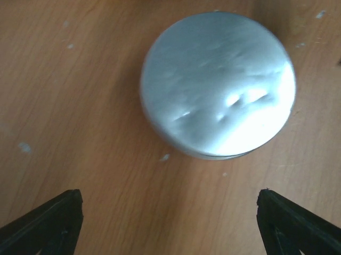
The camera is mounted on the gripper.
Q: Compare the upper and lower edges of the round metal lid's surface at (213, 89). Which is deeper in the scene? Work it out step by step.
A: Normal (right, down, forward): x=0.02, y=-0.18, z=-0.98
Result: upper
